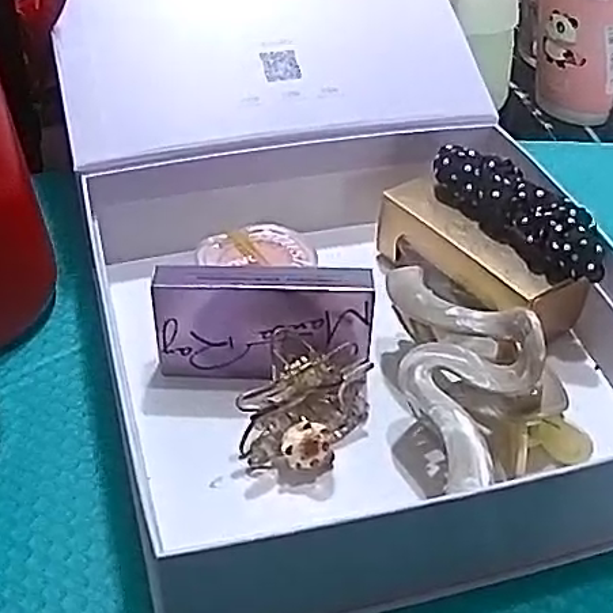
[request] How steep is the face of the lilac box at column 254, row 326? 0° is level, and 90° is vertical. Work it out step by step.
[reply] Normal (right, down, forward): (0.02, 0.66, -0.75)
Up: (0.03, -0.76, -0.65)
Result: 89 deg
